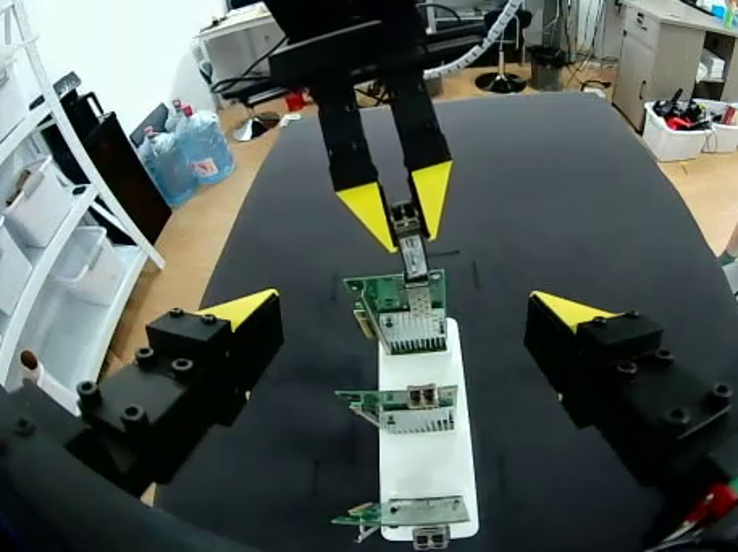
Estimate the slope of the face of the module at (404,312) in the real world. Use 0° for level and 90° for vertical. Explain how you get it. Normal (right, down, forward): [-0.06, 0.77, -0.63]
Up: [-0.20, -0.54, -0.82]
Result: 83 degrees.
